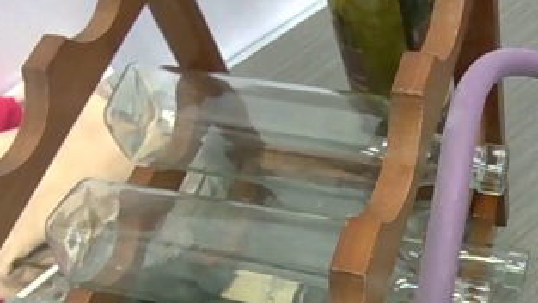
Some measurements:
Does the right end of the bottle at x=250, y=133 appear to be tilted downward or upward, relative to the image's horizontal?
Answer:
down
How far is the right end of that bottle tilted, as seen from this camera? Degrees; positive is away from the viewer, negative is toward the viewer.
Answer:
-33
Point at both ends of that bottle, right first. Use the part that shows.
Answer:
x=384, y=161 and x=106, y=103
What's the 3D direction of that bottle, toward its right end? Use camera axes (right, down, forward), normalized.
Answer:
x=0.84, y=0.17, z=-0.51
